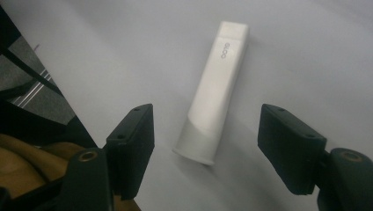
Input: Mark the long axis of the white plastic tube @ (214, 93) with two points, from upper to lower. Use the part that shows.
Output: (237, 23) and (192, 159)
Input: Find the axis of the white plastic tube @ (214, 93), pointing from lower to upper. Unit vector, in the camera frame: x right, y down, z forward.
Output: x=0.33, y=-0.93, z=0.15
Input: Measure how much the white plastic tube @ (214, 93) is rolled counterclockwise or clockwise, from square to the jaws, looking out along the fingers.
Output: clockwise by 21 deg
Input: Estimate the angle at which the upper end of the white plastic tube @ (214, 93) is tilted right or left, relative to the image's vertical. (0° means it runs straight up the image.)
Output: right by 18 deg
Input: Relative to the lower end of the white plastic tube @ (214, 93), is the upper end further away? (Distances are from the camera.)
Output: yep
